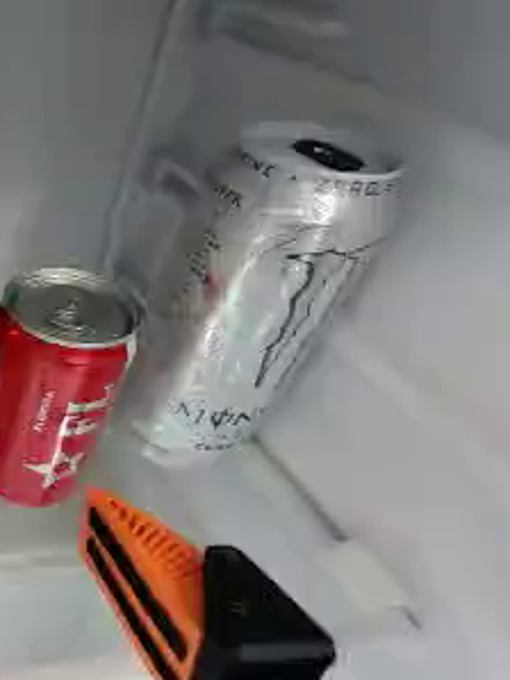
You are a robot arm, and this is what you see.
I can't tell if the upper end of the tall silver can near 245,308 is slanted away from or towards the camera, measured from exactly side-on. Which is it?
towards the camera
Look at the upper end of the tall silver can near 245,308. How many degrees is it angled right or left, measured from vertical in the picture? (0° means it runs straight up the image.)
25 degrees right
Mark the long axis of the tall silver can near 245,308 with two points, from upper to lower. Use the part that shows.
329,126 and 172,460
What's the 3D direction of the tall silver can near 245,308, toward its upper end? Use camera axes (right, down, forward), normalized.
[0.33, -0.82, -0.46]
